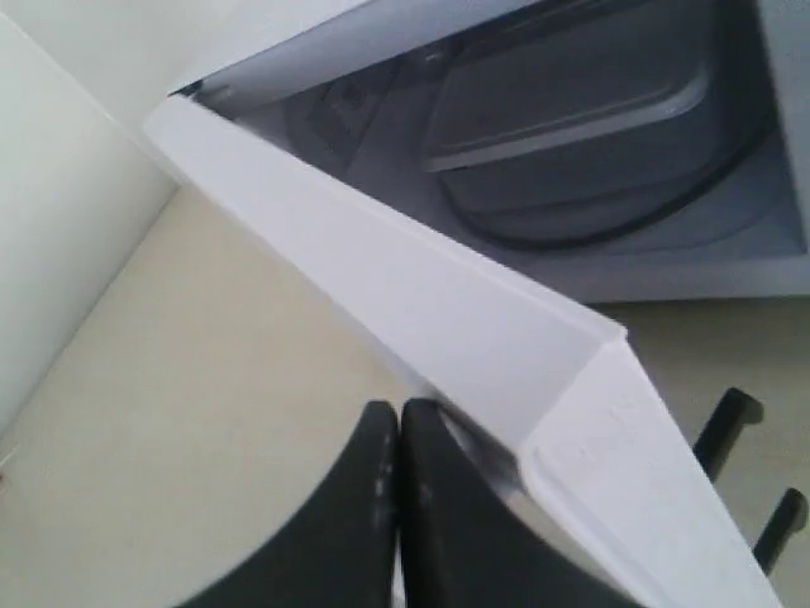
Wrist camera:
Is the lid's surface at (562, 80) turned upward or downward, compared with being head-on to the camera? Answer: up
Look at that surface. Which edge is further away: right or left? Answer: left
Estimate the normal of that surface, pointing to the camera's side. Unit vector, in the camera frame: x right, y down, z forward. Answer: [-0.56, -0.58, -0.59]
